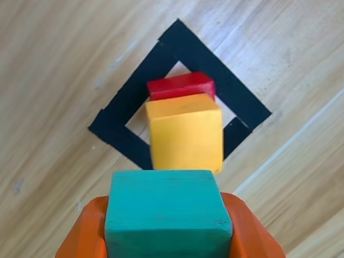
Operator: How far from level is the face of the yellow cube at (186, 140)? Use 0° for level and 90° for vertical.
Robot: 3 degrees.
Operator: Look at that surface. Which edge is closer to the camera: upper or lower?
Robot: Upper.
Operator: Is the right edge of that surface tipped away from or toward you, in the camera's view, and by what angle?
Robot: Away by 7 degrees.
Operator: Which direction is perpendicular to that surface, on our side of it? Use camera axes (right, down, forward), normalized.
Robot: x=0.08, y=0.28, z=-0.96
